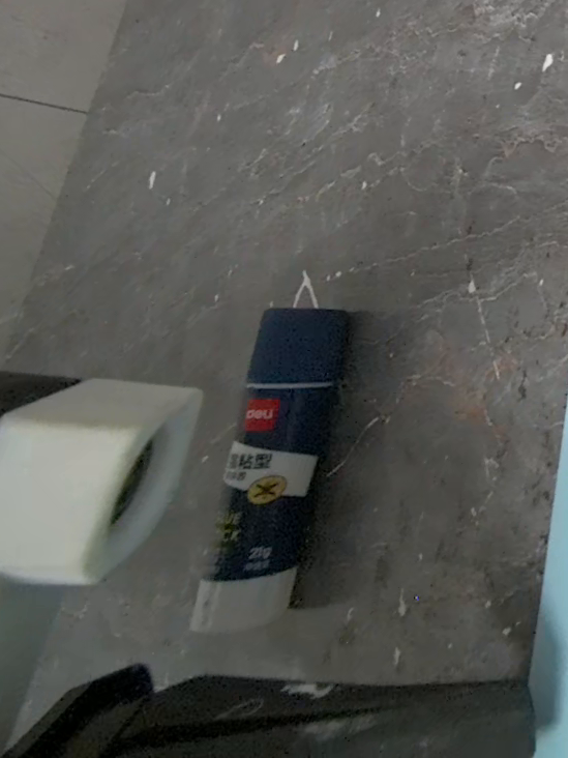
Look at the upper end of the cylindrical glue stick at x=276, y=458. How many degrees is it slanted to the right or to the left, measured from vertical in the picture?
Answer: right by 12 deg
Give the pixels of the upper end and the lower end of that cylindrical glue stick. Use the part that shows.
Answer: x=308, y=308 and x=240, y=629
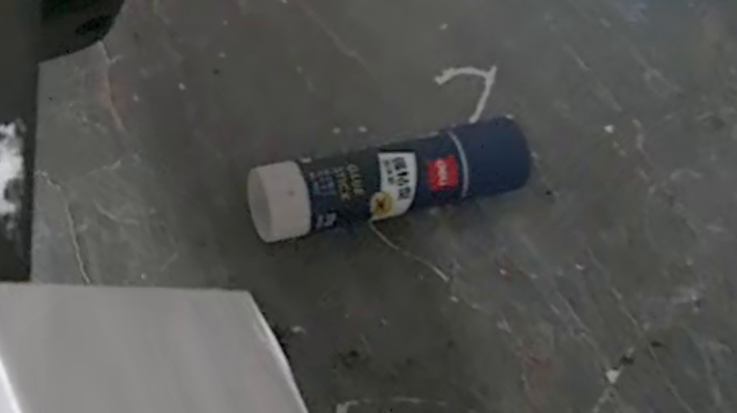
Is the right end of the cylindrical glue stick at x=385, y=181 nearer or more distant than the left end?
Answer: more distant
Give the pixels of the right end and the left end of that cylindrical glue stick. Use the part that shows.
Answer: x=529, y=150 and x=250, y=211
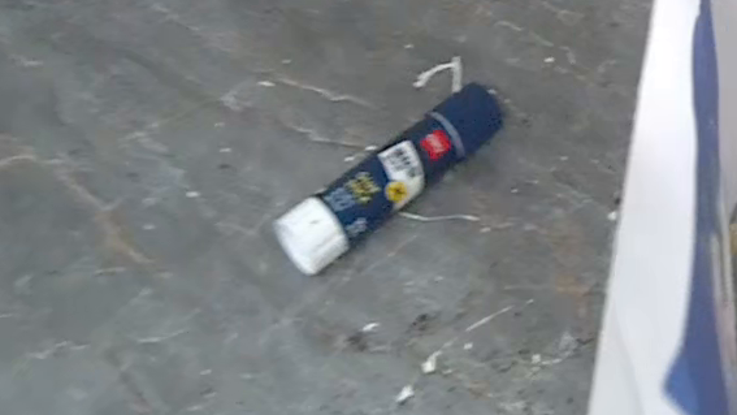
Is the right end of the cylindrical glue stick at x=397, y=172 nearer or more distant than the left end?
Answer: more distant
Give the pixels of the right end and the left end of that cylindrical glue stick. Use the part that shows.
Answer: x=494, y=97 and x=288, y=255
